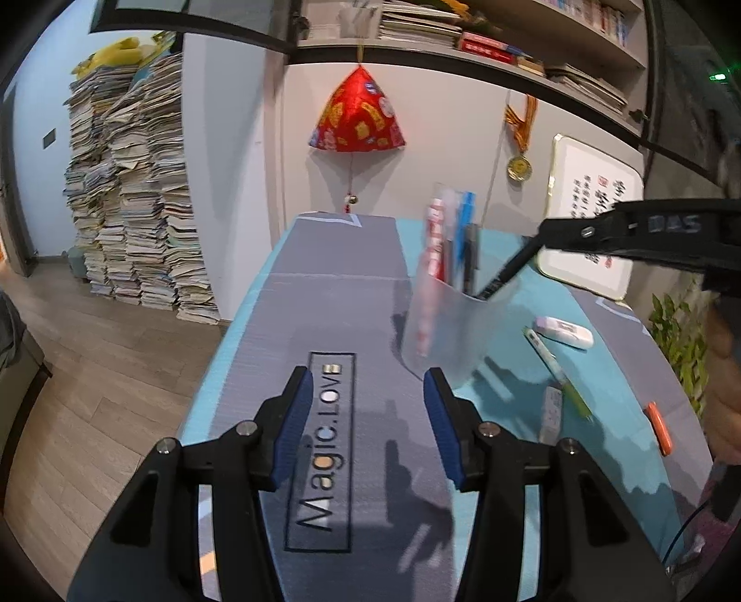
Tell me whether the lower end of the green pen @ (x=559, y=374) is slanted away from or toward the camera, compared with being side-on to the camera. toward the camera
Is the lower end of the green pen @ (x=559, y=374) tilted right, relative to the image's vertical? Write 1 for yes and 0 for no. 1
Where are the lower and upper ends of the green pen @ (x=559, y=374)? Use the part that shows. (x=590, y=421) and (x=524, y=327)
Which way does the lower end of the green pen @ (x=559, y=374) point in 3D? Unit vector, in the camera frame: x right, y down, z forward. x=0.24, y=0.62, z=-0.75
